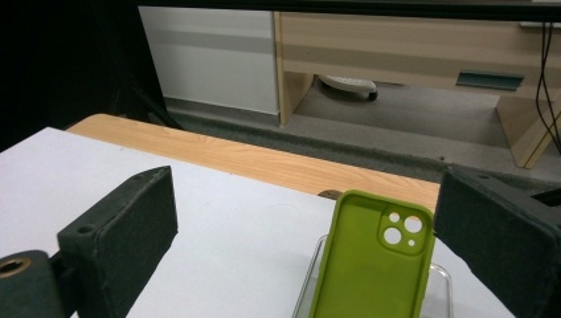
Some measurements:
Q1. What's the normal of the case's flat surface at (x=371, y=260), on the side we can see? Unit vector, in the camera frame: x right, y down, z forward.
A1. x=-0.22, y=-0.21, z=-0.95

